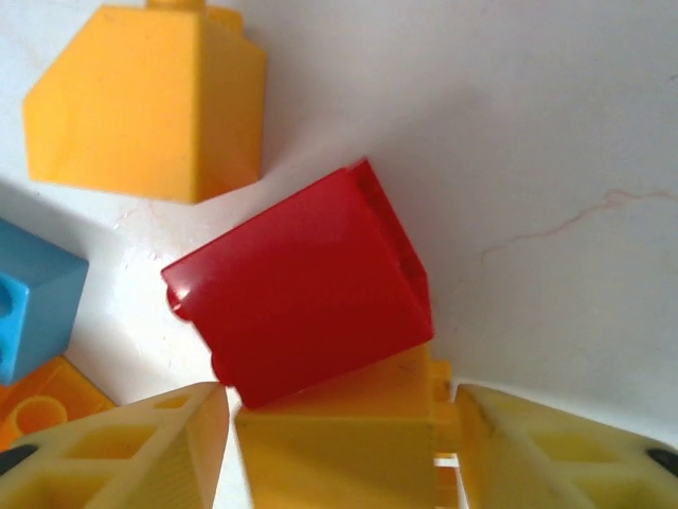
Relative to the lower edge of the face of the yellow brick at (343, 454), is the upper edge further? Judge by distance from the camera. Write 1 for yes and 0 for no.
0
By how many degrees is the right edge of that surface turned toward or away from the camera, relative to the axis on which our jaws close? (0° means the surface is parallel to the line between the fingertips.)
6° toward
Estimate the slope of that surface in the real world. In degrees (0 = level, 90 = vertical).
3°
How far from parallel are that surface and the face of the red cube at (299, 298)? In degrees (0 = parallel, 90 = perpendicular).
4°
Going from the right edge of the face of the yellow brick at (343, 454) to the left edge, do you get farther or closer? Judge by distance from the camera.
farther
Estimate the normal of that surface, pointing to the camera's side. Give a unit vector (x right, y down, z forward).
(-0.11, 0.32, -0.94)
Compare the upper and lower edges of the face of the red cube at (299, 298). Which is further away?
lower
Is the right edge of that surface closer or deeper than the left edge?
closer
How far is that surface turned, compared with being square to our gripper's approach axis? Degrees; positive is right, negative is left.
-9
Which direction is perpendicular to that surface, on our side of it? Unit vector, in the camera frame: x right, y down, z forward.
(-0.16, 0.28, -0.95)
